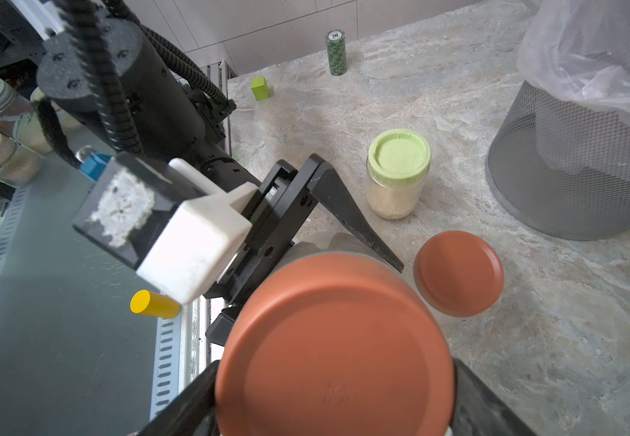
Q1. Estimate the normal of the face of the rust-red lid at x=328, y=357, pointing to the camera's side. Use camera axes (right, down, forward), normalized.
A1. (-0.02, 0.11, -0.99)

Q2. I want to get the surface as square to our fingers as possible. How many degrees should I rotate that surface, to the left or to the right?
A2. Turn it 3 degrees left

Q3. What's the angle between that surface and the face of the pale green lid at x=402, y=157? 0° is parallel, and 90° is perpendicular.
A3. 43 degrees

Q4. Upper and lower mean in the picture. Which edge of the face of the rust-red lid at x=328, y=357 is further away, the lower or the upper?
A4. Lower

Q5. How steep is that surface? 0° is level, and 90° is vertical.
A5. 36 degrees

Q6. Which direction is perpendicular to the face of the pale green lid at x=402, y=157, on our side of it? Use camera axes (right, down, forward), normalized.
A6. (-0.31, -0.53, -0.79)

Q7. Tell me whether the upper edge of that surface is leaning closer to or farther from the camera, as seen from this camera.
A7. Farther

